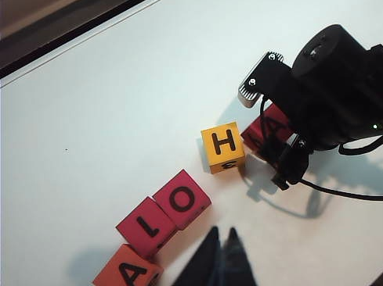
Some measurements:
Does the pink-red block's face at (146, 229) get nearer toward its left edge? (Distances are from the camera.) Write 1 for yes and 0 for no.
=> 0
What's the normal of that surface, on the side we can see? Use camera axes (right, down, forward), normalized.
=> x=-0.13, y=-0.29, z=-0.95
